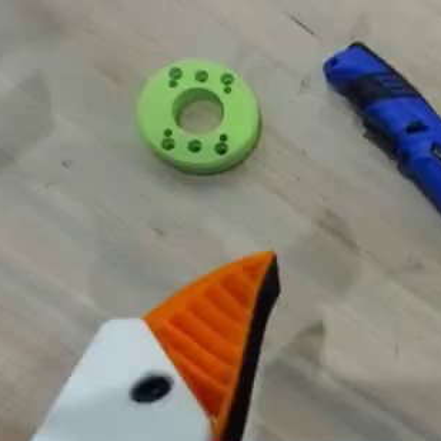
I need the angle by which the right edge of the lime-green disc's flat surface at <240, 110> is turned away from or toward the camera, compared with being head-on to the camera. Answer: 5° toward
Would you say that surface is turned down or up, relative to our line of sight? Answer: up
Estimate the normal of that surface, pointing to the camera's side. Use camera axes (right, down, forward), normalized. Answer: [-0.12, -0.24, -0.96]
